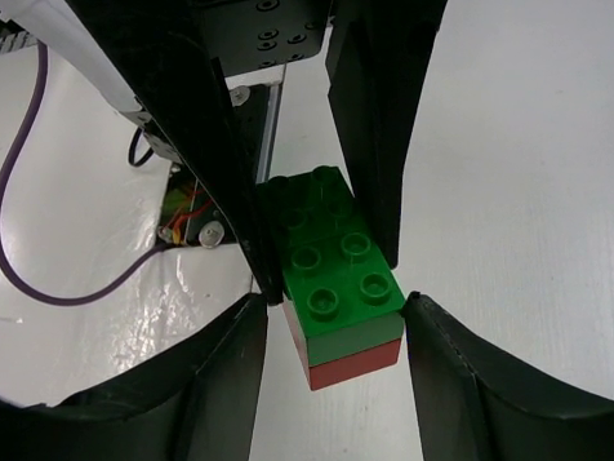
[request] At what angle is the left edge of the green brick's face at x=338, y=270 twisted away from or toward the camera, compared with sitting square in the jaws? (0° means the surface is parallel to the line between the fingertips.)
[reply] Toward by 2 degrees.
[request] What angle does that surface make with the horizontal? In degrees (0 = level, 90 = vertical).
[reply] 25 degrees.
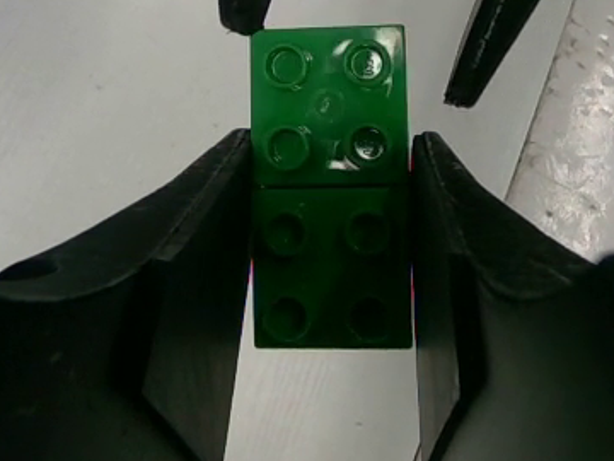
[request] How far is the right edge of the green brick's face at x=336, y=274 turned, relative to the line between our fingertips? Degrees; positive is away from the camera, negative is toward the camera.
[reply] -4
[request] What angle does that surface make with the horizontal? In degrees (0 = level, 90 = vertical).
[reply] 25 degrees.
